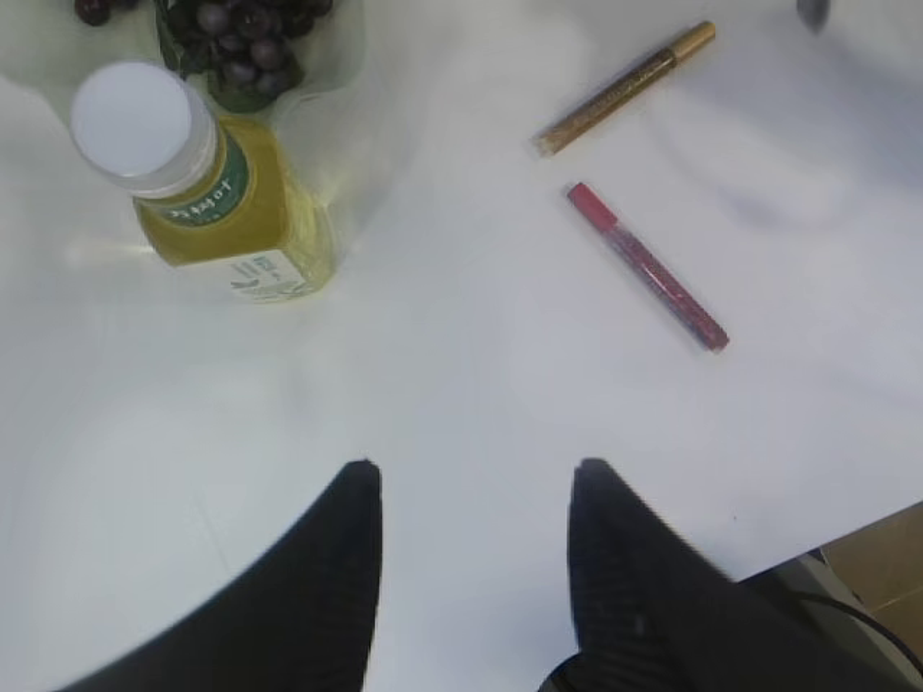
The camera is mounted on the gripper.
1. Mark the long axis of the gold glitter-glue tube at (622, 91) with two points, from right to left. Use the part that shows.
(715, 25) and (539, 150)
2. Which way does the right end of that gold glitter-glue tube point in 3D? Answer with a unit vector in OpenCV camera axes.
(0.81, -0.58, 0.04)
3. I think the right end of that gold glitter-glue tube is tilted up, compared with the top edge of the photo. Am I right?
yep
